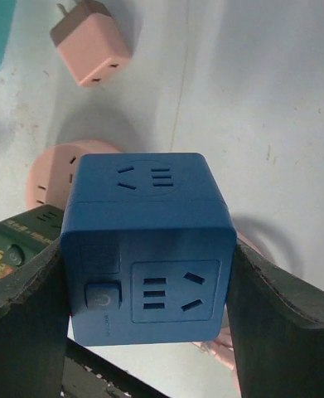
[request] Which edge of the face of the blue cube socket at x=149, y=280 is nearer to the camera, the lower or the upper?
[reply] the upper edge
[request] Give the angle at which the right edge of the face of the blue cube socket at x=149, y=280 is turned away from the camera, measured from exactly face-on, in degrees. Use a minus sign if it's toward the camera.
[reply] 4
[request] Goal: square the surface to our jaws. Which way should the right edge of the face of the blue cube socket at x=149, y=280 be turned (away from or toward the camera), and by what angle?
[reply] turn it 4° toward the camera
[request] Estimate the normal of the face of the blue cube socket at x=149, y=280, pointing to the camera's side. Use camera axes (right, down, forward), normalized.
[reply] [0.08, 0.49, -0.87]
